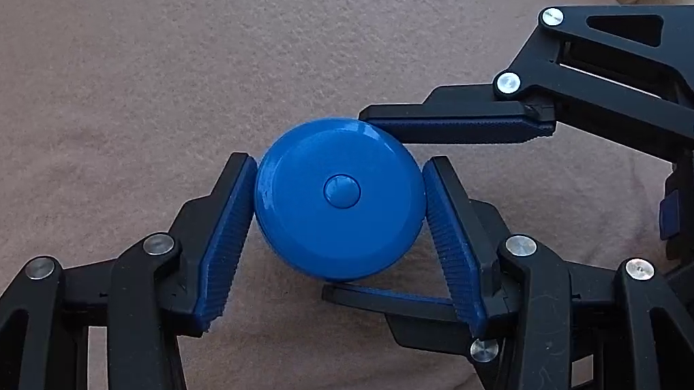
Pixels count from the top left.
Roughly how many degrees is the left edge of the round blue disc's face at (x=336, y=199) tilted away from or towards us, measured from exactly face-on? 4 deg towards us.
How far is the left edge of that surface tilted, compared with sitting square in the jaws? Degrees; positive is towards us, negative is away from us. 4
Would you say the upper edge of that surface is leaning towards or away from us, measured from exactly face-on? Away from us.
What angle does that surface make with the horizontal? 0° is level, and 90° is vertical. 6 deg.
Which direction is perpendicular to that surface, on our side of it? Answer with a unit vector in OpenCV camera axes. x=0.10, y=-0.21, z=-0.97
